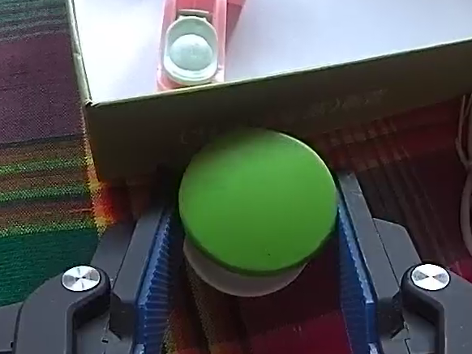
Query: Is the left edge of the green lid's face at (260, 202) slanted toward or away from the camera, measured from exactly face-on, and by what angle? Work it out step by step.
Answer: Normal (right, down, forward): [0.02, -0.41, -0.91]
Result: Toward by 4°.
